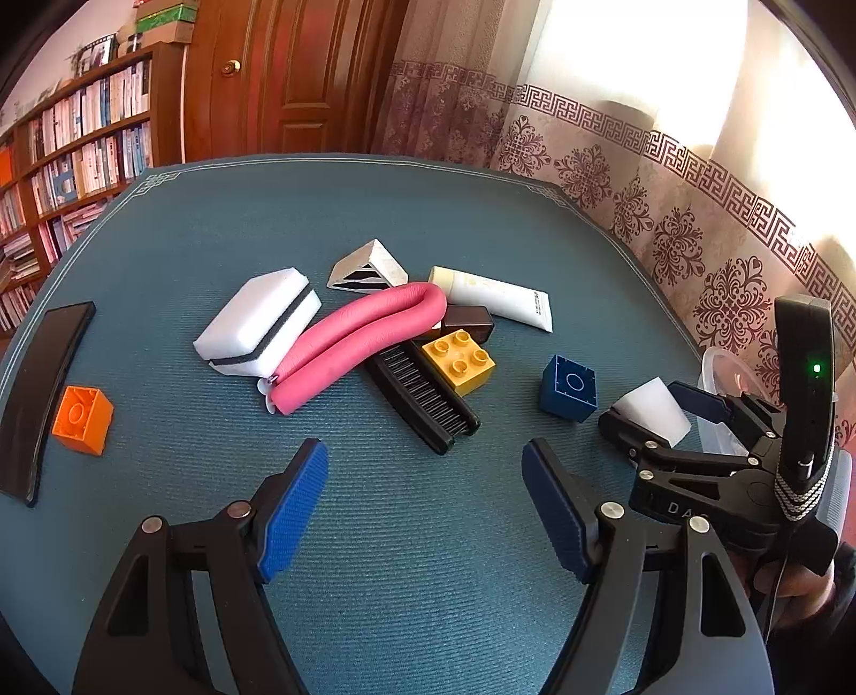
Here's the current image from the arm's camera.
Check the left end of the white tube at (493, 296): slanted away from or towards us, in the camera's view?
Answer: Towards
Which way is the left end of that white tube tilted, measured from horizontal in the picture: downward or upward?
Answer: Up
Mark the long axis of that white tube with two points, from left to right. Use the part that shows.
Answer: (428, 278) and (556, 317)
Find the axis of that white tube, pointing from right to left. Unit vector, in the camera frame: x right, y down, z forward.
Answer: (-0.95, -0.22, -0.21)
